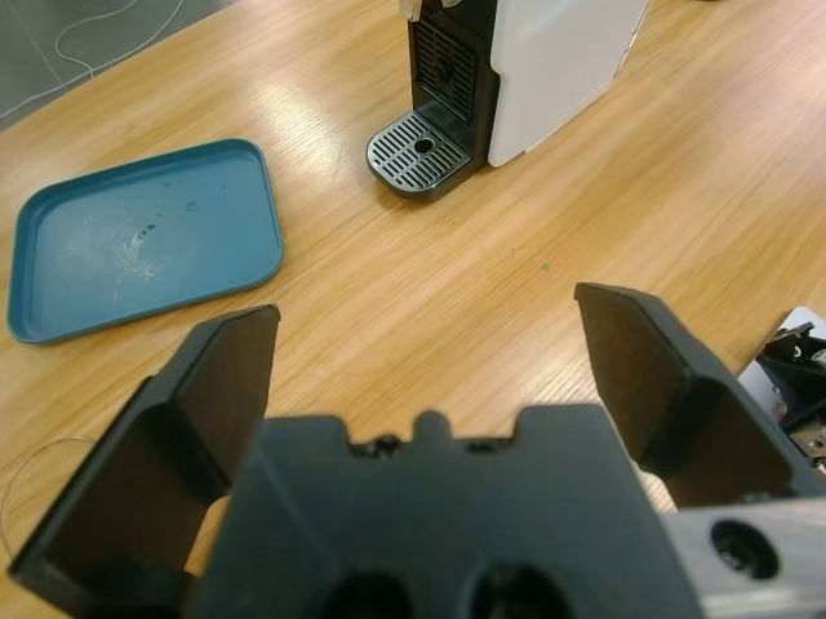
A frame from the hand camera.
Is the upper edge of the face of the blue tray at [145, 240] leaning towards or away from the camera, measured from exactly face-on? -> away
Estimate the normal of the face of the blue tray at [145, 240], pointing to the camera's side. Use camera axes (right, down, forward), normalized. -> (-0.03, -0.40, -0.91)
